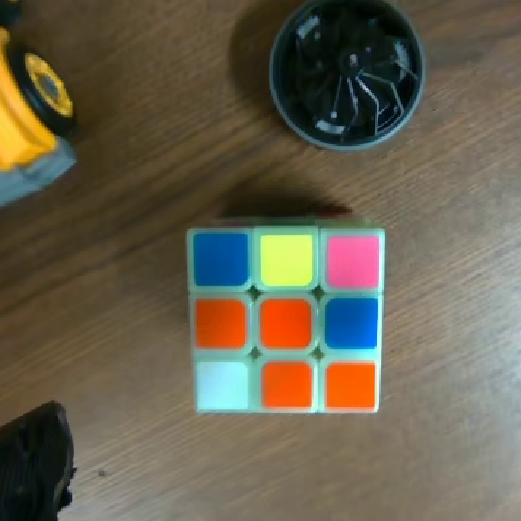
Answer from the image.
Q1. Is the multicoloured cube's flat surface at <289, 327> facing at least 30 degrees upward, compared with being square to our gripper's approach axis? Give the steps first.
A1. Normal (right, down, forward): [-0.08, 0.17, -0.98]
Fingers: [0.08, -0.42, 0.90]
Result: No

